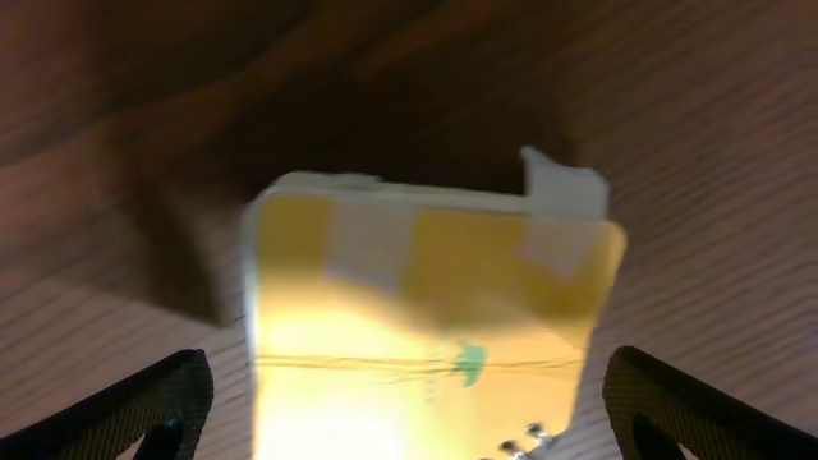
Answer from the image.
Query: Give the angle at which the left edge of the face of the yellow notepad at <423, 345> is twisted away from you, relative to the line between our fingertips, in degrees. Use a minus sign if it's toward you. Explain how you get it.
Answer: Normal (right, down, forward): (0.05, 0.33, -0.94)
Line between the fingertips: (1.00, 0.01, 0.00)
Result: -3
